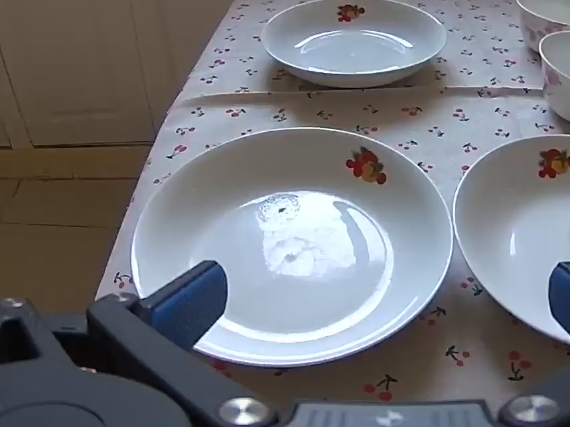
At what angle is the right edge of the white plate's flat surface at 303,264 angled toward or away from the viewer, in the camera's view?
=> 6 degrees toward
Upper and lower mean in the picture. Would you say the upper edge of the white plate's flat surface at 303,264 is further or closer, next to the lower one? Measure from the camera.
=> Further
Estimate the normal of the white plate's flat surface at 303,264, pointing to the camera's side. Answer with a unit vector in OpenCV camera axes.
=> x=-0.10, y=-0.69, z=-0.71
